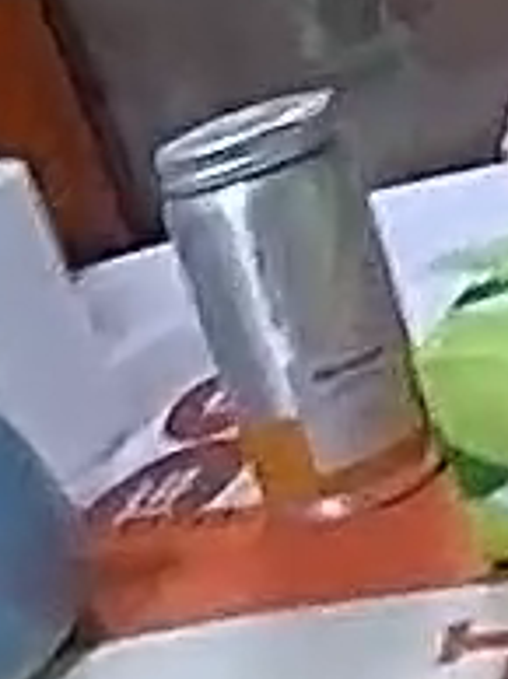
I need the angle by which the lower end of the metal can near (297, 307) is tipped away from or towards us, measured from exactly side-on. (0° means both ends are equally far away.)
10° away.
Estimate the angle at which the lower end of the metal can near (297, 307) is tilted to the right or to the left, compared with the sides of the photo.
16° right.
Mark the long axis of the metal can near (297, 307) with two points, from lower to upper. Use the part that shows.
(354, 508) and (243, 106)
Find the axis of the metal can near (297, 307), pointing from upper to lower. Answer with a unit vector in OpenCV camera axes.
x=0.29, y=0.94, z=0.18
